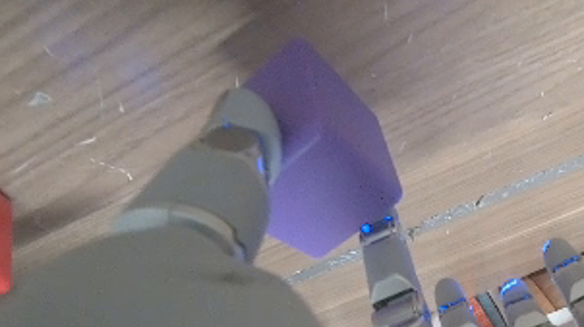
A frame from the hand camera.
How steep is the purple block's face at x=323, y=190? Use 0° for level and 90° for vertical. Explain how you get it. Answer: Normal (right, down, forward): [0.07, 0.60, -0.80]
Up: [0.12, 0.83, -0.55]
Result: 20 deg.
